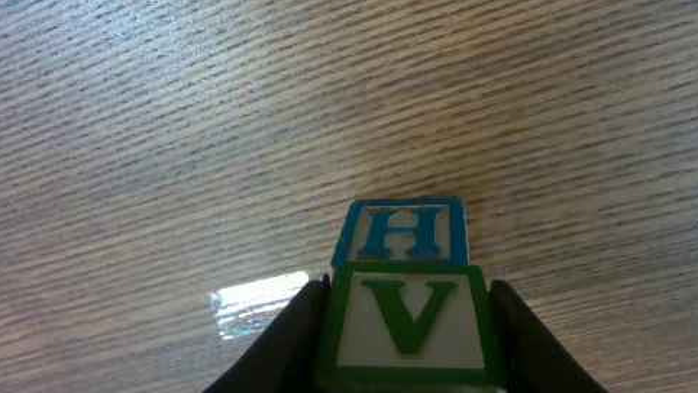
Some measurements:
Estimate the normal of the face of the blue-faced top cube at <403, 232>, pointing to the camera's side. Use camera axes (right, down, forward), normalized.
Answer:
x=-0.06, y=-0.88, z=-0.48
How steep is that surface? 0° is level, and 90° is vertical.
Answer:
90 degrees.
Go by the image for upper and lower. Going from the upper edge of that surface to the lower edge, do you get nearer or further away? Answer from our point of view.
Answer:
Nearer.
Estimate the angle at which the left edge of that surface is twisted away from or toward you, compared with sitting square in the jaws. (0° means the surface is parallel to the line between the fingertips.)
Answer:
0 degrees.
